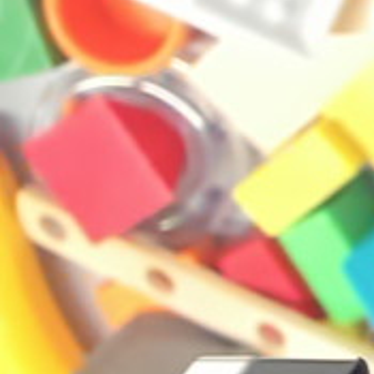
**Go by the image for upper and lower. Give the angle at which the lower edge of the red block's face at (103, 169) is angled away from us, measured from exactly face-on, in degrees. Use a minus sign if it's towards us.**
10

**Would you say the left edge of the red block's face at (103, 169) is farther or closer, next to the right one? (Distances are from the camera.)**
Farther

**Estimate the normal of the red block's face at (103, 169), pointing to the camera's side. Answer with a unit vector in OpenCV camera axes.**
x=-0.53, y=0.16, z=-0.84

